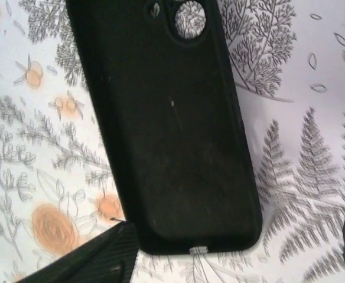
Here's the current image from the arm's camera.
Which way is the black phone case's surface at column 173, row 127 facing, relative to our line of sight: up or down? down
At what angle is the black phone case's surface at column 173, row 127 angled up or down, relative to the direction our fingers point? up by 13°
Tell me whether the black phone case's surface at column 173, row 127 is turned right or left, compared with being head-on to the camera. left
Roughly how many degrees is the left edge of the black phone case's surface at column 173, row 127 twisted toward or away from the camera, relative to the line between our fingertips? away by 12°
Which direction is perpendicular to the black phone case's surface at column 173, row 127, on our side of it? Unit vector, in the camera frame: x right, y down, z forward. [-0.46, 0.21, -0.86]
